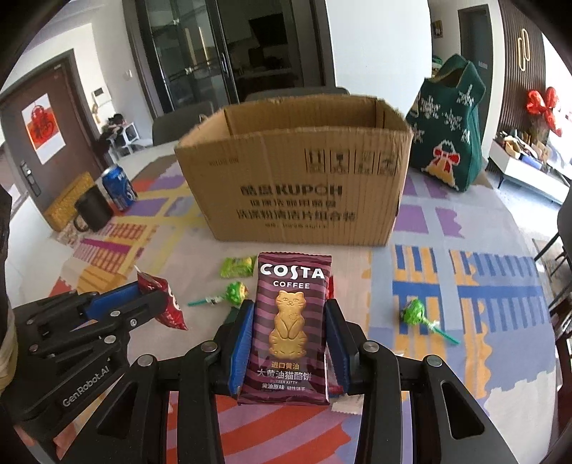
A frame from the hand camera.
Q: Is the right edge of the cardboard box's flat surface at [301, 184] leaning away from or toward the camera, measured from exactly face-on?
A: toward the camera
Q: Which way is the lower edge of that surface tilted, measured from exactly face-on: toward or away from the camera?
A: away from the camera
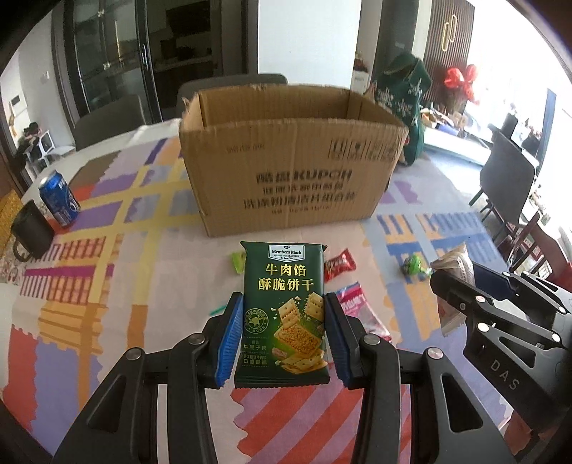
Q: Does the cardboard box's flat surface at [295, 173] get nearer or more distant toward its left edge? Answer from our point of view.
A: nearer
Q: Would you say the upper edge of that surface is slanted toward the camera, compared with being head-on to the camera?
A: yes
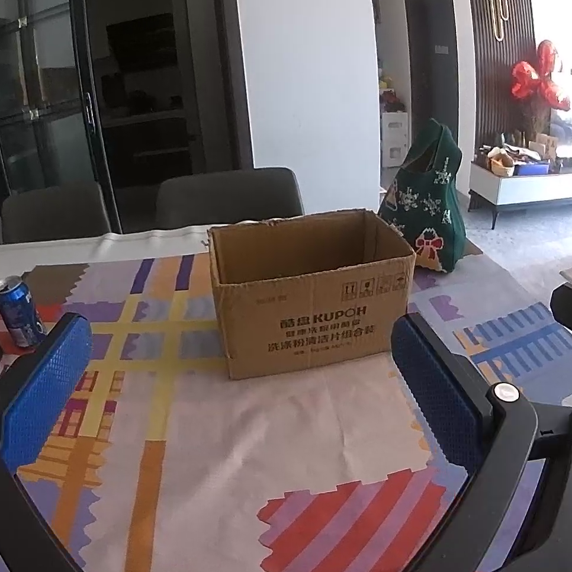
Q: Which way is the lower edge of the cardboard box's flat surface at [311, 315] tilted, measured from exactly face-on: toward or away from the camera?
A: away from the camera
